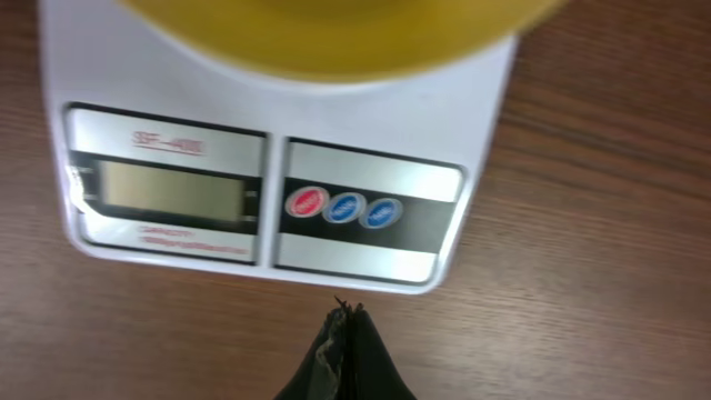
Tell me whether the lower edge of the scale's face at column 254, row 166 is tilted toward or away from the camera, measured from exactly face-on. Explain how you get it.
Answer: Normal (right, down, forward): [0.06, 0.39, -0.92]
Result: away from the camera
